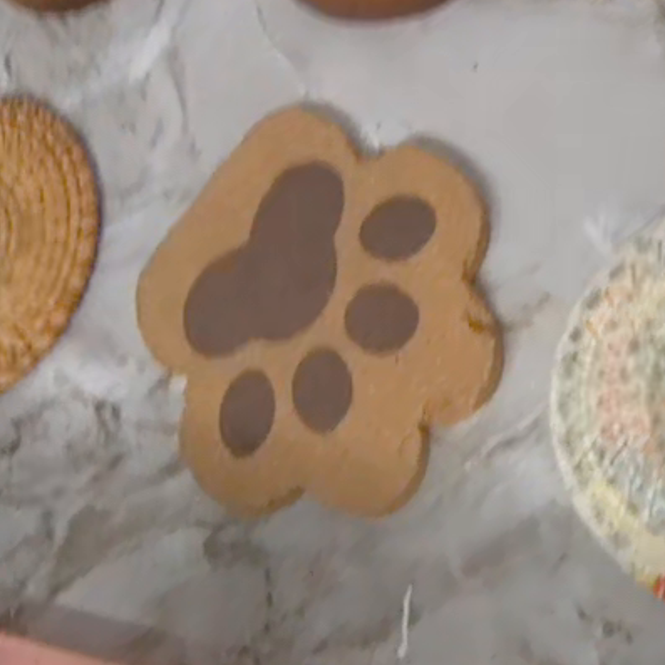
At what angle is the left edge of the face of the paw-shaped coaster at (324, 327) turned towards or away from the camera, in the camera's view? away by 29°
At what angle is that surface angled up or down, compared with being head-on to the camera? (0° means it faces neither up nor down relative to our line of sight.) up by 16°
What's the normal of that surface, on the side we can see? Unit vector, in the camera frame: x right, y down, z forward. (-0.46, -0.24, -0.85)
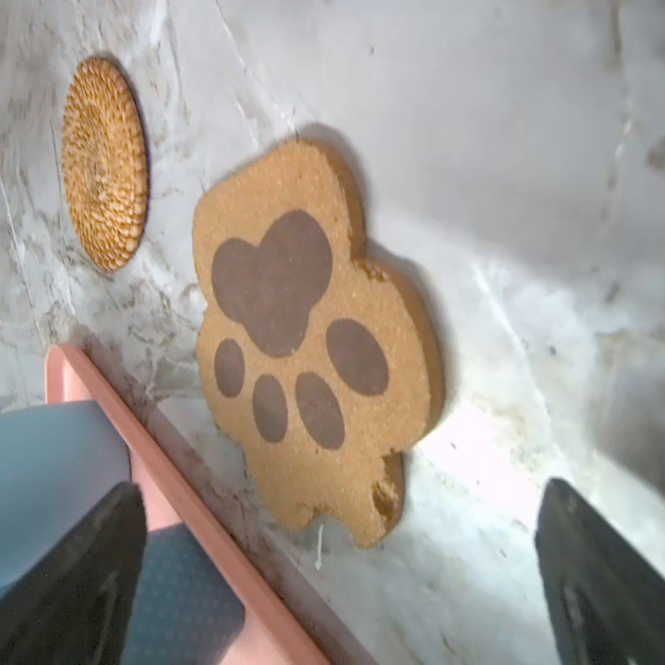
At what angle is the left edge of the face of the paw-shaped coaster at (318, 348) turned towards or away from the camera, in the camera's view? away by 48°
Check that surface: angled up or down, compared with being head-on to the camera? down
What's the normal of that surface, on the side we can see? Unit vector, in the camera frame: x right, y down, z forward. (-0.69, 0.25, -0.68)
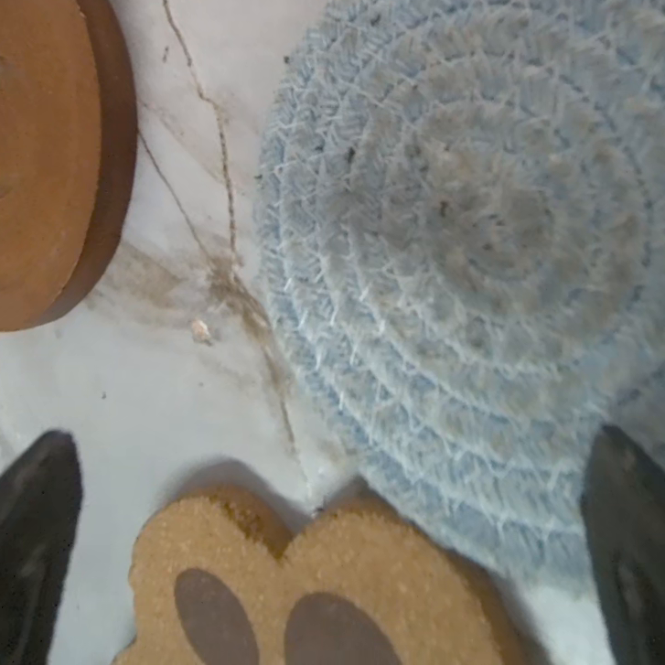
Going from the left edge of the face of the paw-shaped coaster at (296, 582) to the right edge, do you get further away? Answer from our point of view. no
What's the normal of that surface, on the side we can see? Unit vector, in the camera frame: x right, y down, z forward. (-0.52, 0.26, -0.82)
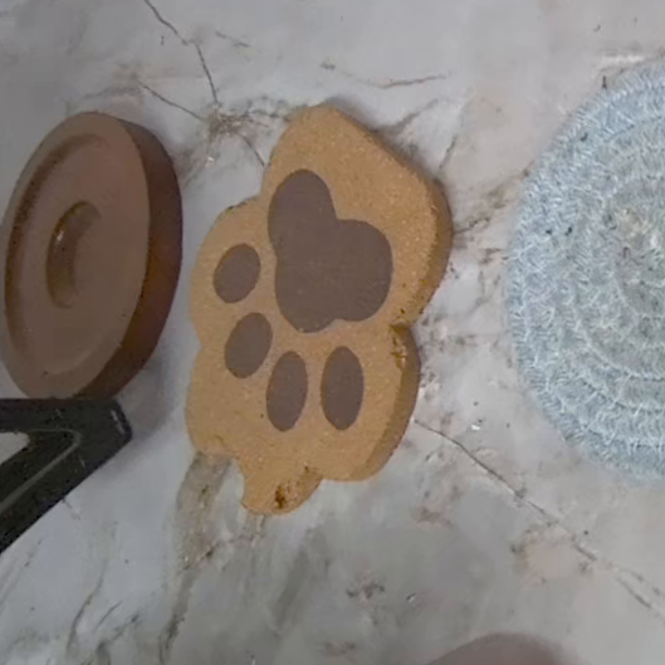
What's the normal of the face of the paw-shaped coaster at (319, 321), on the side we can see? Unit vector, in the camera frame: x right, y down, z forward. (-0.80, -0.15, -0.58)
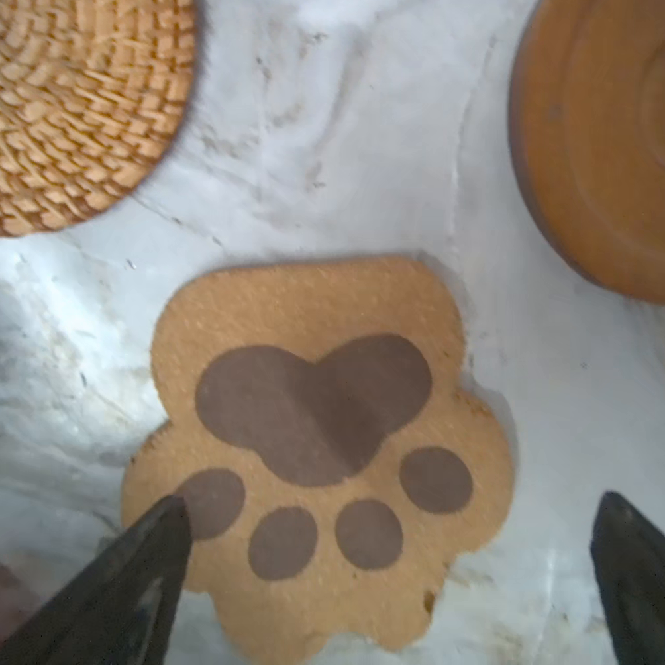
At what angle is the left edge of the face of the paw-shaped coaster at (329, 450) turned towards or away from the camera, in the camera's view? away by 2°
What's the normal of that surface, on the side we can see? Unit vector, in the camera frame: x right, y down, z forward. (-0.03, 0.28, -0.96)
